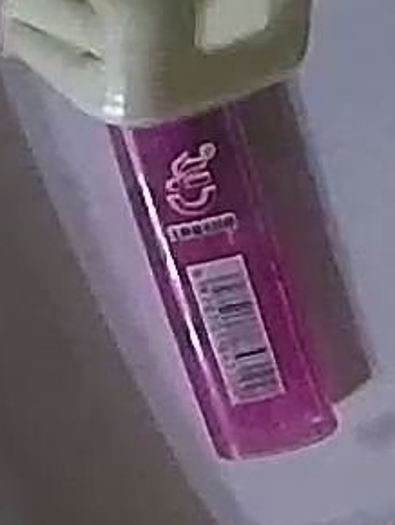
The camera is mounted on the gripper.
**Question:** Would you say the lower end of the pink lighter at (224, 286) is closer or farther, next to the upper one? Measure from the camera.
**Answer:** Farther

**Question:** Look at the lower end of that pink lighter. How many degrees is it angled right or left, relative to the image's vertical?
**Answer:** Right by 20 deg

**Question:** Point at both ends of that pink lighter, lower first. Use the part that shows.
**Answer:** (287, 453) and (164, 114)

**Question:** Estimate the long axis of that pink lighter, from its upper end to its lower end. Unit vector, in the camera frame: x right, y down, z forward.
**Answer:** x=0.29, y=0.90, z=0.33

